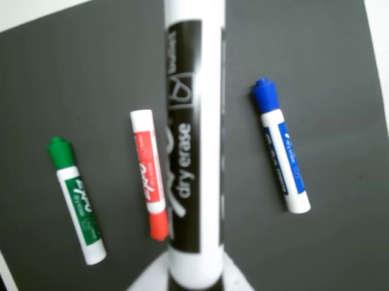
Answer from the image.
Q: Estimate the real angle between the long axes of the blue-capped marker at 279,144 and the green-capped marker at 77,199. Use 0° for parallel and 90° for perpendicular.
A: 2°
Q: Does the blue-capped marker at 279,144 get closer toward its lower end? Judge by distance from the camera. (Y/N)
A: N
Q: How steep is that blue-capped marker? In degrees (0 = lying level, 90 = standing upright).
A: 1°
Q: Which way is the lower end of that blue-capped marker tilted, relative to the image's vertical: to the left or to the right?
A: to the right
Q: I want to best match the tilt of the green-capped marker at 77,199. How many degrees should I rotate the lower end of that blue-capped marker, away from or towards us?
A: turn it 1° towards us
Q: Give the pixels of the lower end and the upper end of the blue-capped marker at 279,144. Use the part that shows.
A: 299,213 and 261,78
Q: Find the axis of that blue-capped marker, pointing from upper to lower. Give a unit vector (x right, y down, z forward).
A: (0.30, 0.95, 0.08)
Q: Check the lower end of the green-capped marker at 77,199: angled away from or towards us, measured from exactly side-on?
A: away from us
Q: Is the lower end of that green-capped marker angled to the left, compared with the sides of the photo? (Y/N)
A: N
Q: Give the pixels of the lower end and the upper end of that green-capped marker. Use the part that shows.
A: 99,262 and 55,137
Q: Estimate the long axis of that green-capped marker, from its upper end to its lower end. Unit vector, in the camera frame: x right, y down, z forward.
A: (0.27, 0.96, 0.08)
